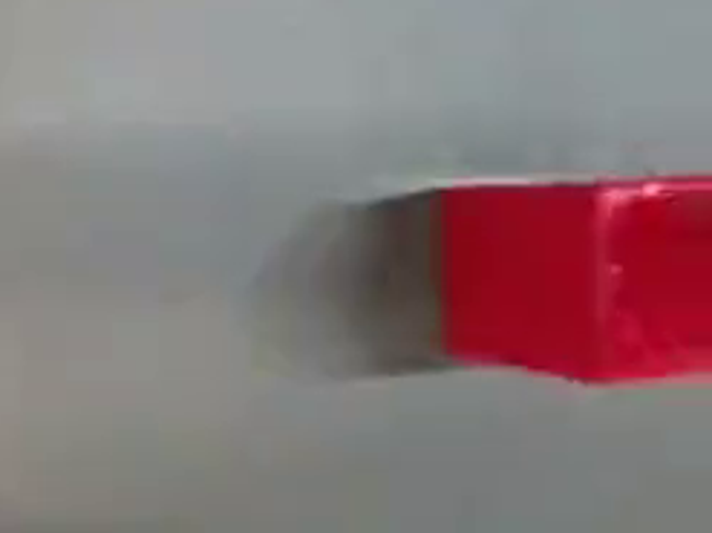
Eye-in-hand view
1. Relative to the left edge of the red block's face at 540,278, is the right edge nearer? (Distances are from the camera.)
Yes.
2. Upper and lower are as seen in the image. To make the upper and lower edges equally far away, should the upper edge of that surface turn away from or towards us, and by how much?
Turn it away from us by 5°.
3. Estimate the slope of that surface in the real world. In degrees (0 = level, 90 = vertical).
87°.
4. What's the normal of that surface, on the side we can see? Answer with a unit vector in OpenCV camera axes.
x=-0.89, y=0.05, z=-0.46
